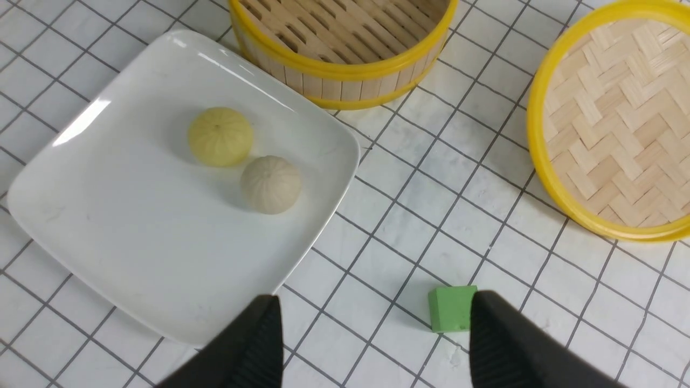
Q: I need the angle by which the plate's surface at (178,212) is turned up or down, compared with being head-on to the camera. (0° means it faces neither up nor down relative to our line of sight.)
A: 18° up
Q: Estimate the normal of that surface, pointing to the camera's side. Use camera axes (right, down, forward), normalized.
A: [0.04, -0.34, -0.94]
